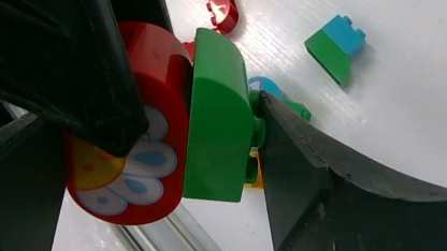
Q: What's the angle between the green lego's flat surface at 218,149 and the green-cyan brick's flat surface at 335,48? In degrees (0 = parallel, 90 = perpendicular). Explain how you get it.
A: Normal (right, down, forward): (0.07, 0.48, -0.88)
Other normal: (-0.28, -0.08, -0.96)
Result: 39°
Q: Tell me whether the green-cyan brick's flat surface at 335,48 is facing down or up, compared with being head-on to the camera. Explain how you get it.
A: Normal (right, down, forward): (-0.28, -0.08, -0.96)
Result: up
